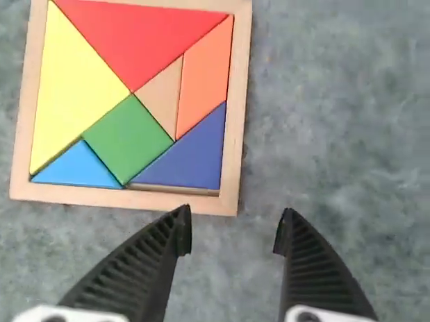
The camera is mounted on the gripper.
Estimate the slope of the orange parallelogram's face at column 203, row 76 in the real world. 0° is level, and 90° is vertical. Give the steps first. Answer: Normal (right, down, forward): [0.04, -0.07, -1.00]
Up: [0.04, -0.08, -1.00]
Result: 1 degree
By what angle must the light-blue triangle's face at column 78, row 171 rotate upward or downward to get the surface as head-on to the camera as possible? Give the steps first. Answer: Normal (right, down, forward): [0.02, -0.09, -1.00]
Result: turn it 4 degrees down
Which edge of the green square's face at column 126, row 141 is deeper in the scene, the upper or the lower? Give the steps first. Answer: Normal (right, down, forward): [0.03, -0.08, -1.00]
Result: upper
